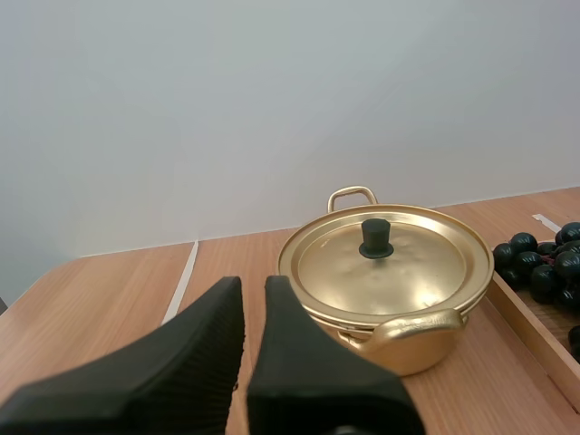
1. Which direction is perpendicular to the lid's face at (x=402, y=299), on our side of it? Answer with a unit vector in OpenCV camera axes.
x=-0.15, y=-0.89, z=-0.43
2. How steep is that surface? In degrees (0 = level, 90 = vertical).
1°
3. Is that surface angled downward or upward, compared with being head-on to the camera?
up
